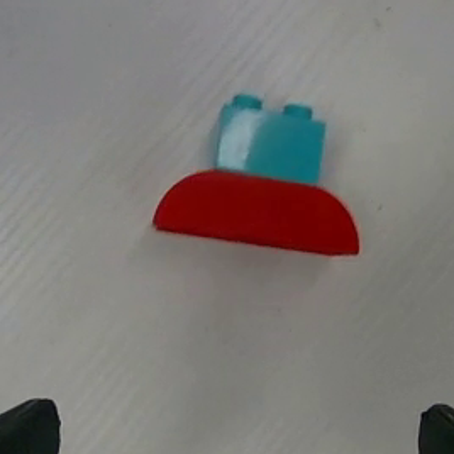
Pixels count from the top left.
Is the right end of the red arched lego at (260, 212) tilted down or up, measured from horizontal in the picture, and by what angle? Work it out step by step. Ends: right (361, 230); left (157, 195)
Result: down by 10°
